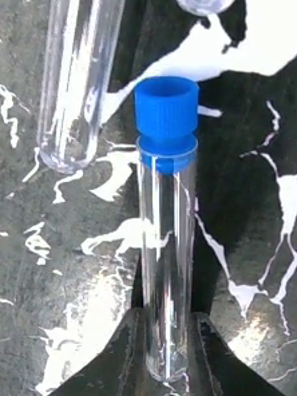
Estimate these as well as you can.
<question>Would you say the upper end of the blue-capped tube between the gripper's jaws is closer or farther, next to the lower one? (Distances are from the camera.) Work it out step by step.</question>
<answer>Ends: upper (169,78); lower (164,380)
Axis, lower to upper (right, down, forward): x=-0.01, y=-0.80, z=-0.60
Result: closer</answer>
